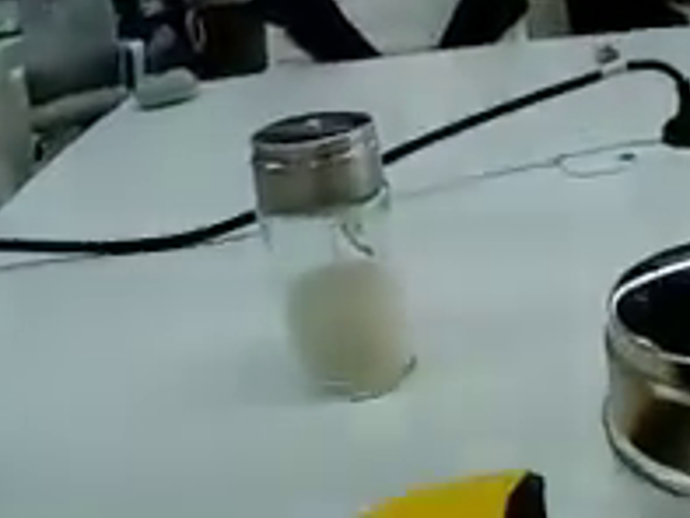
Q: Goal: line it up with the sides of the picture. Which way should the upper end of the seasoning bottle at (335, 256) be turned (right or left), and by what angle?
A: Turn it right by 9°
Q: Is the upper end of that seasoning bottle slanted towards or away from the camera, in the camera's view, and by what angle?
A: Towards the camera by 21°
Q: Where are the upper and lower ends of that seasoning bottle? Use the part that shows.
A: (319, 113) and (363, 398)
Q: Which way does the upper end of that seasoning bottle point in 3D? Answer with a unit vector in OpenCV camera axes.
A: (-0.13, -0.93, -0.35)
